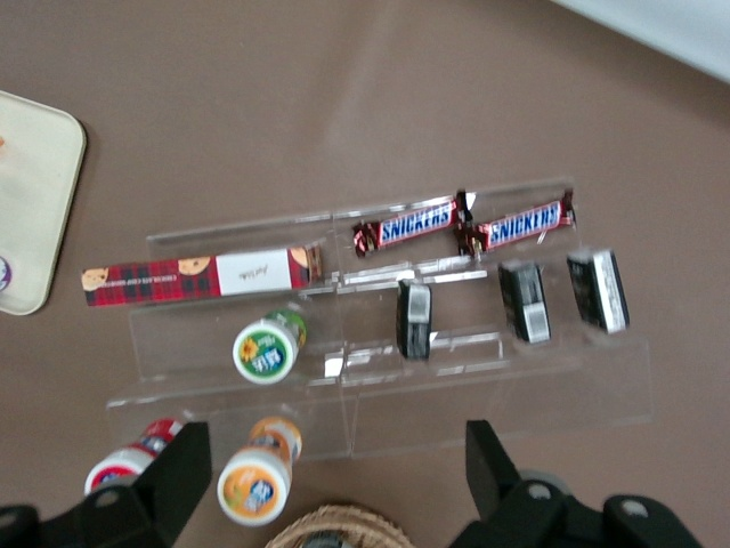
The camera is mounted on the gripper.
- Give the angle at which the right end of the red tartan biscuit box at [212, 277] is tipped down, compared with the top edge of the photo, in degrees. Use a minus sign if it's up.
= -6
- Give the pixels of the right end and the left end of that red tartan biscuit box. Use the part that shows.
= [321, 265] and [83, 291]
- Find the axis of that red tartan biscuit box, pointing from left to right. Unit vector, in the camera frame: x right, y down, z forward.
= (0.99, -0.10, -0.05)
